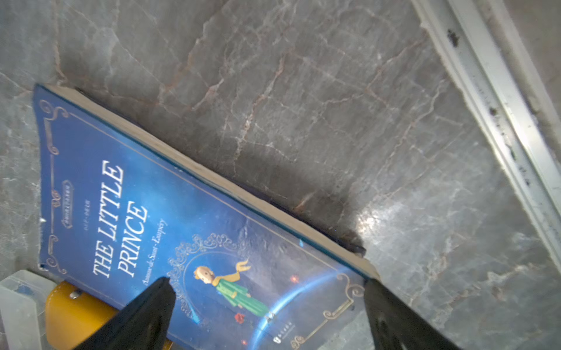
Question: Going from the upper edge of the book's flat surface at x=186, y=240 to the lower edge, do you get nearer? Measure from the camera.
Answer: No.

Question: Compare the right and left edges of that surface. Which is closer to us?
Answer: The right edge.

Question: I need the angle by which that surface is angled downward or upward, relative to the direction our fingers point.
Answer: 5° upward.

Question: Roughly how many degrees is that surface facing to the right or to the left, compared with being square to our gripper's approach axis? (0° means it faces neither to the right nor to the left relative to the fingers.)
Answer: 13° to the left.

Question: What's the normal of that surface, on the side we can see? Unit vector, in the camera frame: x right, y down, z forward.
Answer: (-0.17, 0.37, -0.91)

